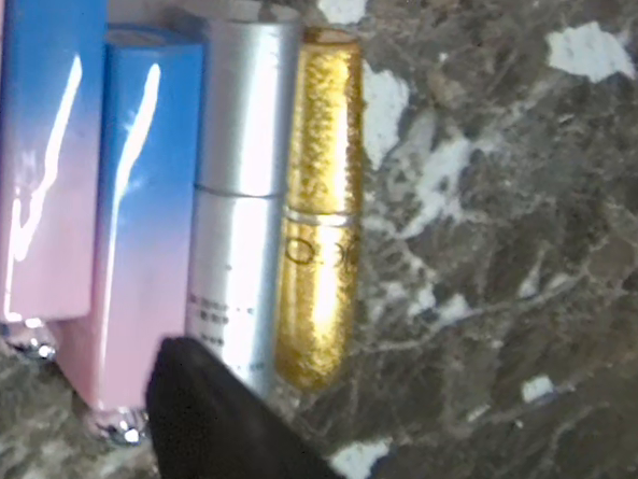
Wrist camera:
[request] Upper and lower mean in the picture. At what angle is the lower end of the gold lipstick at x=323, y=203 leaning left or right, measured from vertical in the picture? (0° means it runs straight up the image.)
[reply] Left by 3°.
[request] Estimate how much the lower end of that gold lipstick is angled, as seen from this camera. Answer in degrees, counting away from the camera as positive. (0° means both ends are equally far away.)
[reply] 24
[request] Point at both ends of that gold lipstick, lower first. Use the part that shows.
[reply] x=312, y=392 and x=332, y=29
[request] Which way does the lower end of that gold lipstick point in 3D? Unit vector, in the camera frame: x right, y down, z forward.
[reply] x=-0.12, y=0.90, z=0.42
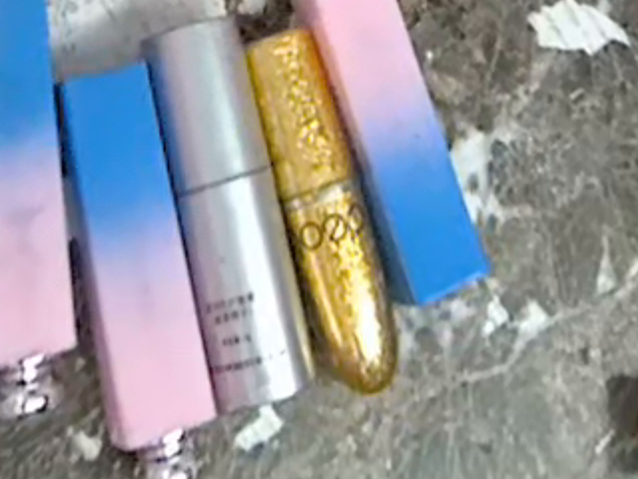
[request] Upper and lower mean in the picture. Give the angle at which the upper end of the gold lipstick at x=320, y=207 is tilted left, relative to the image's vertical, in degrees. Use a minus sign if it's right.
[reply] 14
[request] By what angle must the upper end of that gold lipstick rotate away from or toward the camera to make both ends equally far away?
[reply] Turn it away from the camera by 4°.
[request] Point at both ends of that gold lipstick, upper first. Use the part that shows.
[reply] x=276, y=34 and x=367, y=395
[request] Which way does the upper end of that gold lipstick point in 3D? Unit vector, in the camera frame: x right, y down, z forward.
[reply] x=-0.28, y=-0.96, z=-0.09
